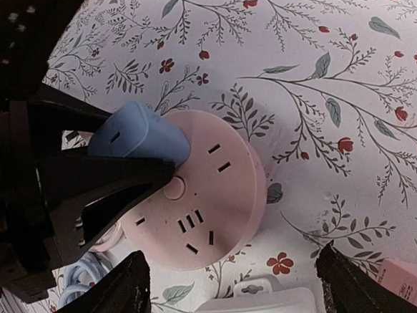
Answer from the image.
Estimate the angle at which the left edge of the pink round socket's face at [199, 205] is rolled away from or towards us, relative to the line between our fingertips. 16° away from us
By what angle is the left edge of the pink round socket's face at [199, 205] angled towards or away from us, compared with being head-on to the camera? 24° away from us
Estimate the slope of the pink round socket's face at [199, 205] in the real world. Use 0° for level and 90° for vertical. 1°
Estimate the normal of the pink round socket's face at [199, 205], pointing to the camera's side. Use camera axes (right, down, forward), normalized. (-0.37, -0.21, -0.91)
